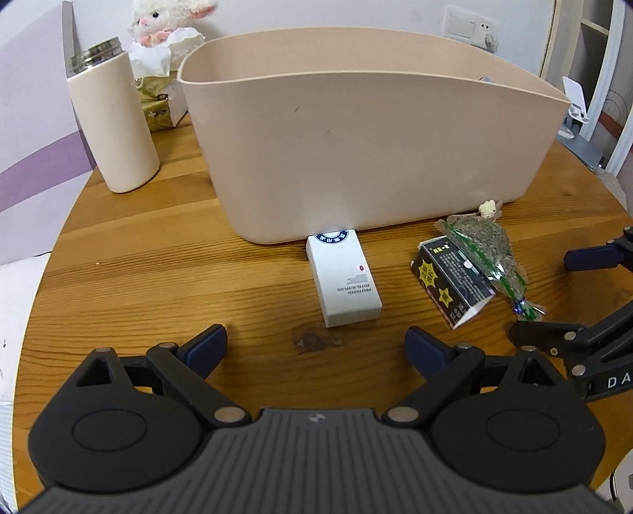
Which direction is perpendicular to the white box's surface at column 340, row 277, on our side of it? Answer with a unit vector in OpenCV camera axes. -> x=0.00, y=-0.64, z=-0.76
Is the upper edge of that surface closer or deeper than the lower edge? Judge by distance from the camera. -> Deeper.
